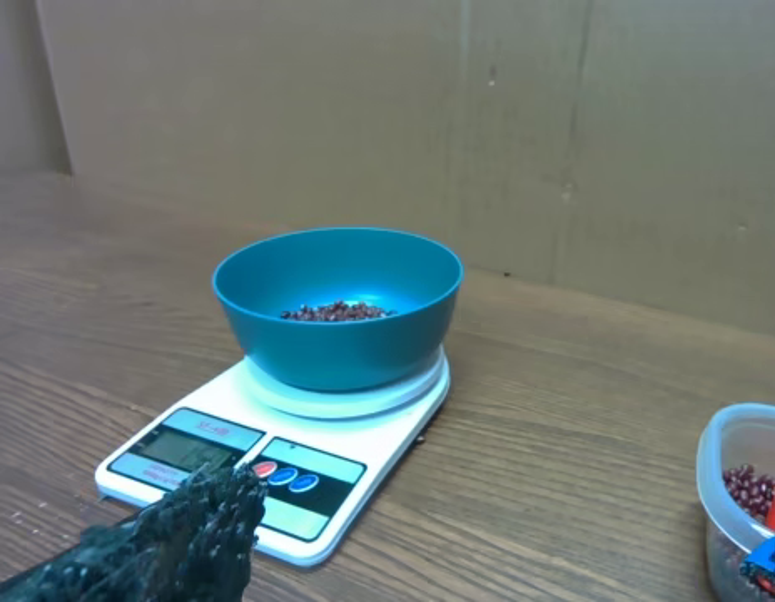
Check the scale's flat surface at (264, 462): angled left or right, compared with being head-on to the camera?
Left.
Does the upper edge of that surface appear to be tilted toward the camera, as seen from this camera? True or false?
False.
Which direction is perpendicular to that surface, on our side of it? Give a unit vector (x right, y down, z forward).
x=-0.07, y=-0.84, z=-0.53
